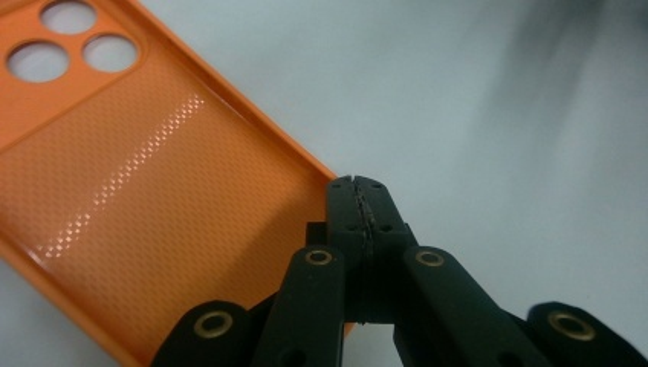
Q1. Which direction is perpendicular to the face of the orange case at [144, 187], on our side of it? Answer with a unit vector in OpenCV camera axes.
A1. [0.28, -0.31, -0.91]

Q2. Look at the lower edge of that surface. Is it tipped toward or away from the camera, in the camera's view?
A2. toward the camera

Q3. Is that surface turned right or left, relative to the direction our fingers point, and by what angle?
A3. 20 degrees right

